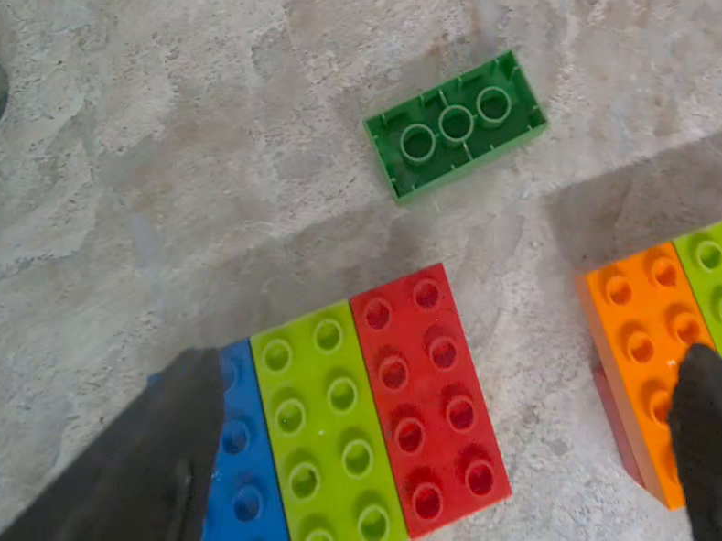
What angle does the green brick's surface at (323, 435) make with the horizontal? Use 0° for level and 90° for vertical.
1°.
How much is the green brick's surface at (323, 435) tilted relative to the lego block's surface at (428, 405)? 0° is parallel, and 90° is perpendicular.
2°.
